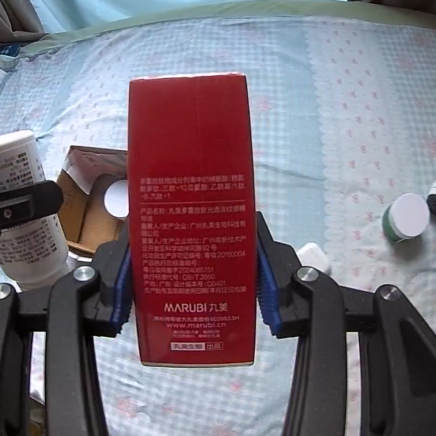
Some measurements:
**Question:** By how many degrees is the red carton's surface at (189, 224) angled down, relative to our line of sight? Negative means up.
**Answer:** 6

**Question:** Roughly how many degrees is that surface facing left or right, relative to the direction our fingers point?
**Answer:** Left by 4°

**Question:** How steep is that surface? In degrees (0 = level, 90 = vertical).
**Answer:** 22°

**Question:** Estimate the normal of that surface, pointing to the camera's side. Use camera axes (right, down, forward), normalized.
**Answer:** (0.03, 0.09, -1.00)

